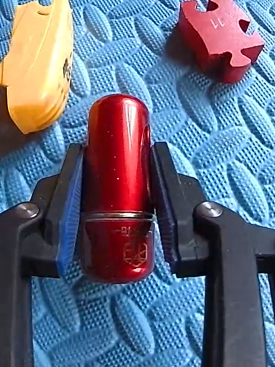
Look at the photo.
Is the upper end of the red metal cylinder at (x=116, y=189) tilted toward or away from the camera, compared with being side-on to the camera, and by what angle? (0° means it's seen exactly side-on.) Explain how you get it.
Ends: upper (x=118, y=94); lower (x=115, y=283)
Axis, lower to upper (right, down, forward): (-0.01, -0.99, 0.14)
Result: 8 degrees away

